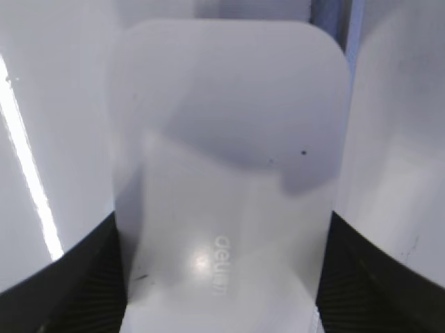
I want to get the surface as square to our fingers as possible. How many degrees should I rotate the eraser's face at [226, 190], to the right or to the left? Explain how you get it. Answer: Normal (right, down, forward): x=0.02, y=0.36, z=-0.93
Fingers: x=-0.02, y=-0.45, z=0.89
Result: 0 degrees
